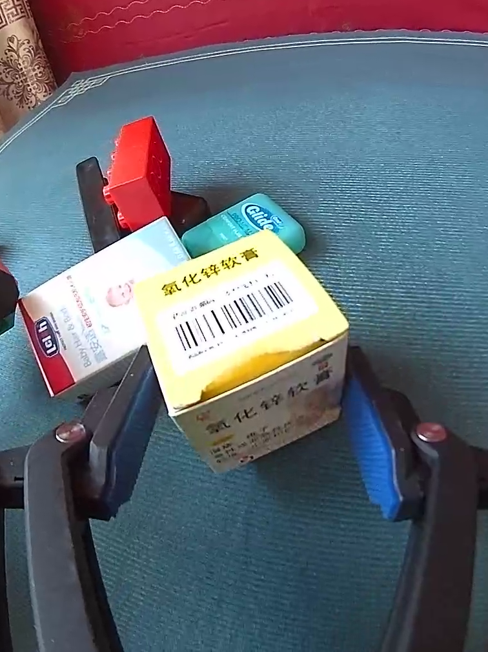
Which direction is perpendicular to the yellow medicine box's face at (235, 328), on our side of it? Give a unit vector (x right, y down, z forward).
x=-0.13, y=-0.53, z=-0.84
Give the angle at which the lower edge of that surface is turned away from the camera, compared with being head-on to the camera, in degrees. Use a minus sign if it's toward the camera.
-32
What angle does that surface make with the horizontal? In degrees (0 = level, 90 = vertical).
5°
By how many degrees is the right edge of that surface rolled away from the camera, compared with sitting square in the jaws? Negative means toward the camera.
-7
